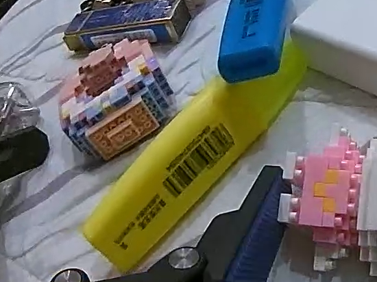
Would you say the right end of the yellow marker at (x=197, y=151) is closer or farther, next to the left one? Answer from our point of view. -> farther
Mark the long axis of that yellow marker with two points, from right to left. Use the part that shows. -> (x=304, y=55) and (x=97, y=250)
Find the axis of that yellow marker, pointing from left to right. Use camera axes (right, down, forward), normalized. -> x=0.74, y=-0.66, z=0.15
